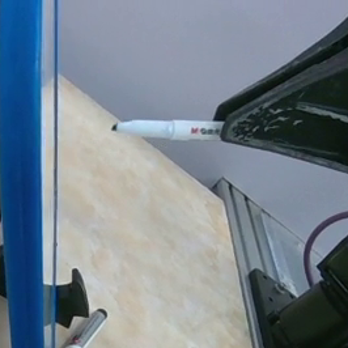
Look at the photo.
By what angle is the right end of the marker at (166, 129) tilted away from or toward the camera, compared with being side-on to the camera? away from the camera by 11°
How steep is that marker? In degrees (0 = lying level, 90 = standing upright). 32°
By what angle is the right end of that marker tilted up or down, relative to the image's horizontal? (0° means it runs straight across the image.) down by 2°
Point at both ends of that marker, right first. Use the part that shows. (222, 131) and (113, 127)
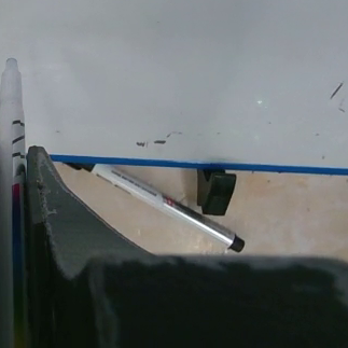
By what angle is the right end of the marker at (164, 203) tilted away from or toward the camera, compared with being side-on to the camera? away from the camera by 16°
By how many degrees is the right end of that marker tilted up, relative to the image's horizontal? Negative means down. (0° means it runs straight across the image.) -28
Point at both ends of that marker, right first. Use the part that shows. (244, 245) and (93, 165)
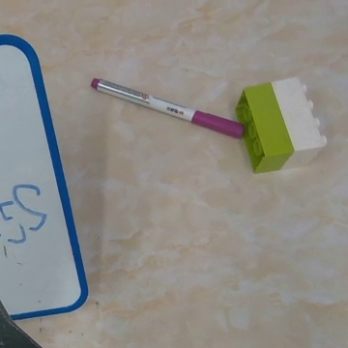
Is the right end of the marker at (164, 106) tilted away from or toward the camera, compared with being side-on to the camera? toward the camera
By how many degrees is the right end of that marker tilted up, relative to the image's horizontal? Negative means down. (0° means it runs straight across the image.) -18
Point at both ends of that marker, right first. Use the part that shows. (243, 132) and (91, 82)
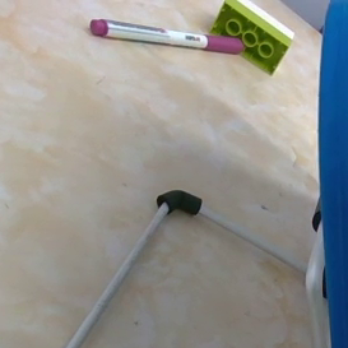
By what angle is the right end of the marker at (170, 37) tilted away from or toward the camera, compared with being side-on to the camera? away from the camera by 41°
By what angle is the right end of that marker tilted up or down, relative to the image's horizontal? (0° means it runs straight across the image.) down by 8°
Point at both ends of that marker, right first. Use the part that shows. (244, 47) and (91, 26)
